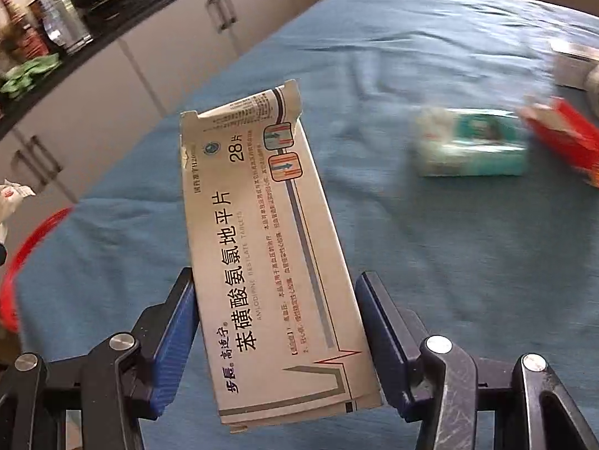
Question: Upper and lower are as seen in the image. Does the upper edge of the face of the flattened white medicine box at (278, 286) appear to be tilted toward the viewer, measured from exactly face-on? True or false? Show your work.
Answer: Normal (right, down, forward): x=-0.04, y=-0.41, z=-0.91
Result: false

